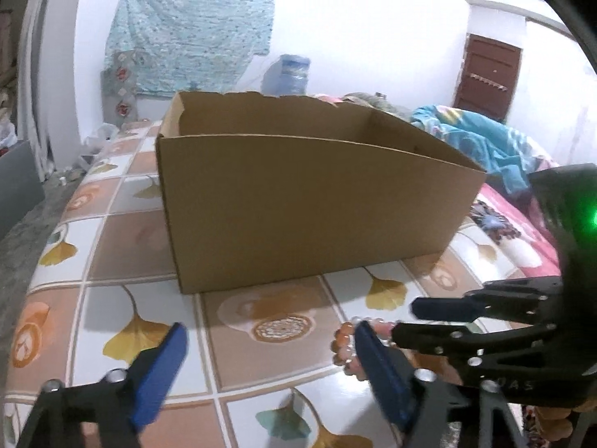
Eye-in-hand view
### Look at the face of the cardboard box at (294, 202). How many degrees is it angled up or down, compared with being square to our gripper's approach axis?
down by 33°

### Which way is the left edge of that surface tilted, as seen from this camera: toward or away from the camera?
toward the camera

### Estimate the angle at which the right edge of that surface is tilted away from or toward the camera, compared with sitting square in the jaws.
away from the camera by 16°

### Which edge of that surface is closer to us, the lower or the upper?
the upper edge

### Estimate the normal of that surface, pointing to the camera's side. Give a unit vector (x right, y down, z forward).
[0.35, 0.62, -0.70]

